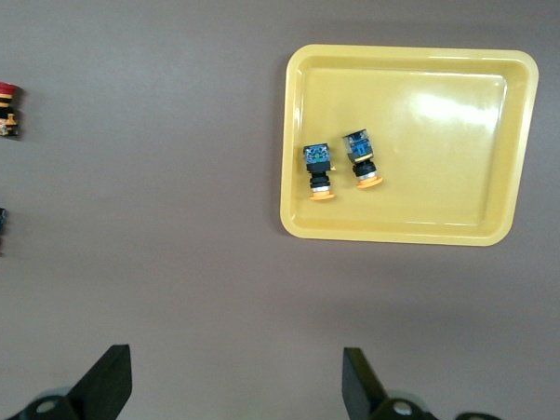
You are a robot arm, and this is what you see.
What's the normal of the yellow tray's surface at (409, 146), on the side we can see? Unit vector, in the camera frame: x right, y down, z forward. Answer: (-0.01, 0.16, -0.99)
